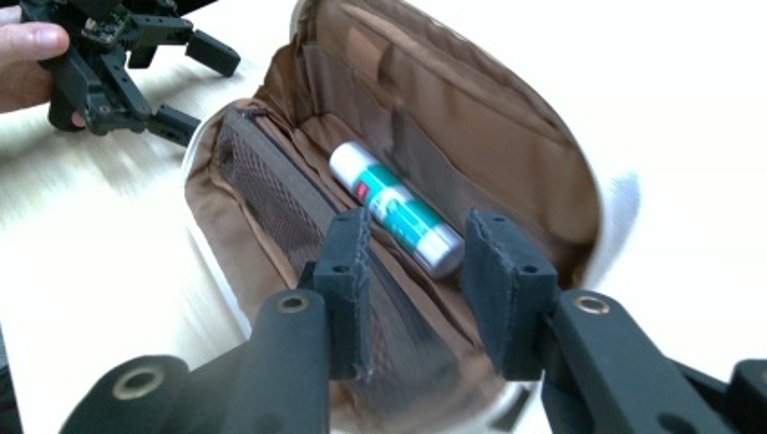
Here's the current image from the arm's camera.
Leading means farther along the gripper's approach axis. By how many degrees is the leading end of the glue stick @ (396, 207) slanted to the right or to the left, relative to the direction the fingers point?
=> 37 deg left.
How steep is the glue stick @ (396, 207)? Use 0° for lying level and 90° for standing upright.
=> 3 deg.
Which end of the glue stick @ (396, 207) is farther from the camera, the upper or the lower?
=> Upper.
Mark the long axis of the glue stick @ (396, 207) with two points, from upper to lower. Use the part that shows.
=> (337, 148) and (456, 267)
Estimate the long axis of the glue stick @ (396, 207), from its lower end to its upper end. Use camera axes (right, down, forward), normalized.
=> x=-0.56, y=-0.59, z=0.58
